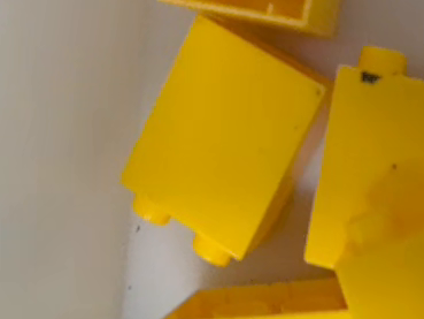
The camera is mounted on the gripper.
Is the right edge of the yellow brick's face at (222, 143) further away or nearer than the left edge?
nearer

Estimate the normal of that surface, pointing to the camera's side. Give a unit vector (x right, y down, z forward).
x=-0.27, y=0.10, z=-0.96

